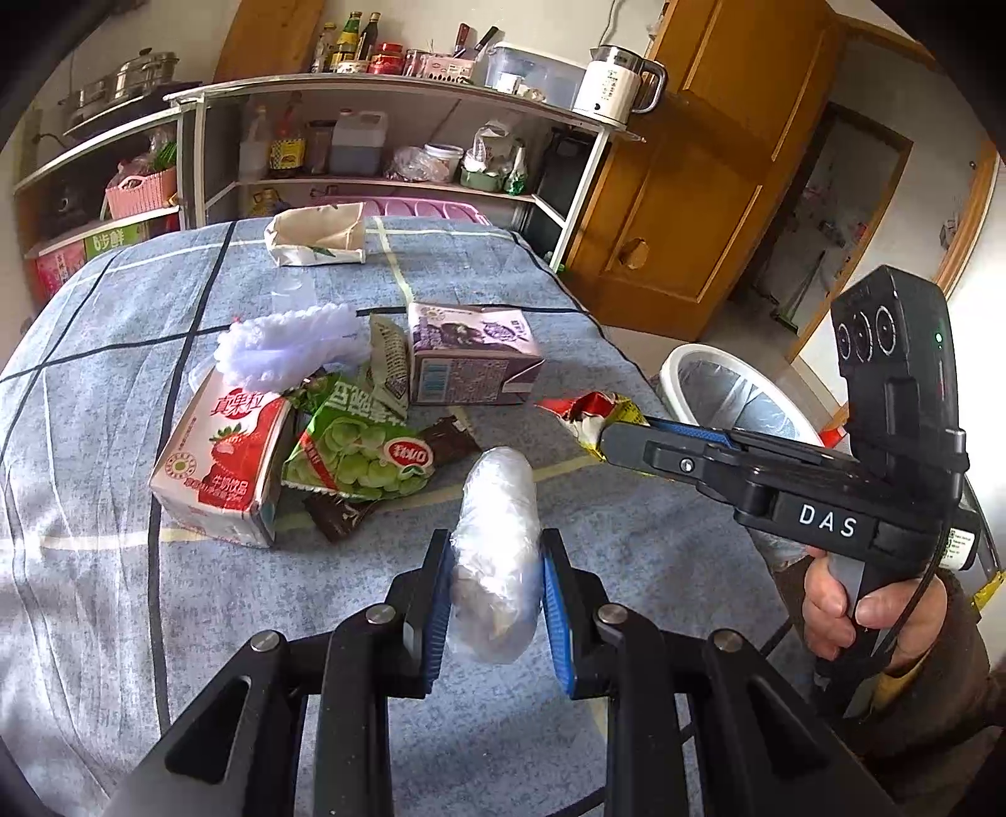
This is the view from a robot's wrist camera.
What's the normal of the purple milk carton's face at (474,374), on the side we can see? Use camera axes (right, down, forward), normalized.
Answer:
[0.27, 0.70, -0.66]
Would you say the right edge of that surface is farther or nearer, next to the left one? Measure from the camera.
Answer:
farther
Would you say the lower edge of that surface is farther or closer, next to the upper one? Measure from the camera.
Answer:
farther
